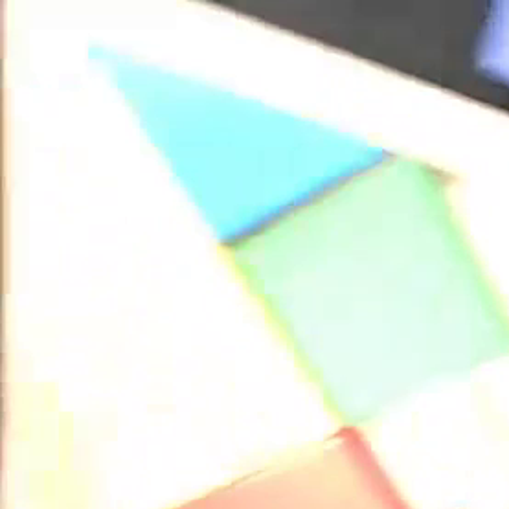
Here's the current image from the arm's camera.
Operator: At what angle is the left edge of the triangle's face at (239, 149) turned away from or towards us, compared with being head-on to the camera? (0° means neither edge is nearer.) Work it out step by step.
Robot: Normal (right, down, forward): (-0.36, 0.22, -0.91)
Result: 22° away
